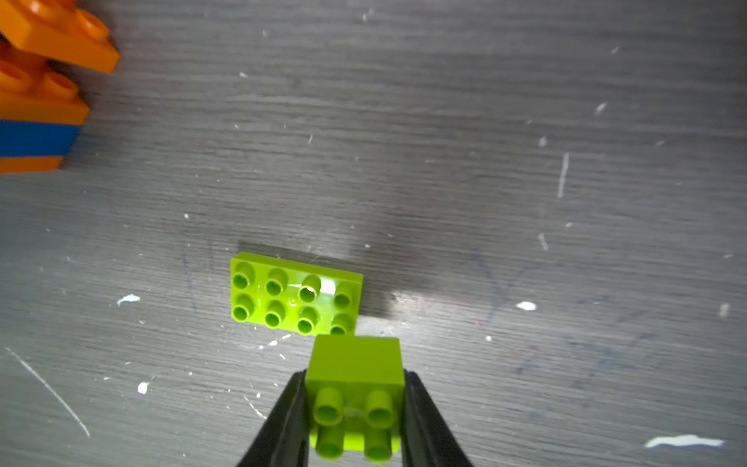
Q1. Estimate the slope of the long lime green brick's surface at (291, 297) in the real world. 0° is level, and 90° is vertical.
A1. 5°

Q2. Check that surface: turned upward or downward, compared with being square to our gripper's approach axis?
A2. up

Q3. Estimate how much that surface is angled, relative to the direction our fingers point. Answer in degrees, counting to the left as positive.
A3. 5

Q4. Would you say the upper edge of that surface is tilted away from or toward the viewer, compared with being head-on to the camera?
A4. toward

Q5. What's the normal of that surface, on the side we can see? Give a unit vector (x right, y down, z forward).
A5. x=-0.06, y=0.22, z=-0.97

